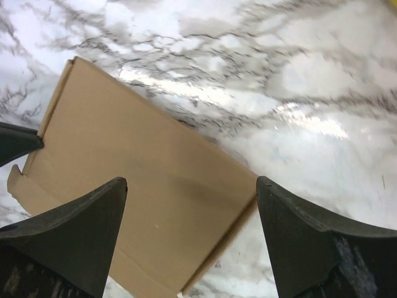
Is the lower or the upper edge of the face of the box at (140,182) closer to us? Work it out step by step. Normal (right, down, forward): [-0.23, 0.13, -0.97]
Result: Upper
